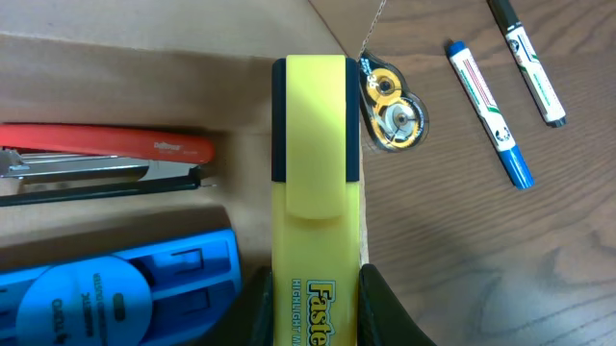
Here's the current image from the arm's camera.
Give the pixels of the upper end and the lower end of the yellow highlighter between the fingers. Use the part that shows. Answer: (315, 55) and (315, 345)
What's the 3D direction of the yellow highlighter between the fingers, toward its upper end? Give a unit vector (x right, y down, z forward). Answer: [0.00, -1.00, -0.05]
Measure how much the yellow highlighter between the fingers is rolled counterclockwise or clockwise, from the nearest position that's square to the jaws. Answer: CCW by 1°
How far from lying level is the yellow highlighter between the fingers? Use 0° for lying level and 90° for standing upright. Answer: 9°
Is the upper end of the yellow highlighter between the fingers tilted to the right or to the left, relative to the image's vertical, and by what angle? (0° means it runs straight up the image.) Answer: 0°
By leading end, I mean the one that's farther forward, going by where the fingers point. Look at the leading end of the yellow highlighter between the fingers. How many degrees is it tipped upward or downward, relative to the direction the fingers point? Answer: Up by 67°
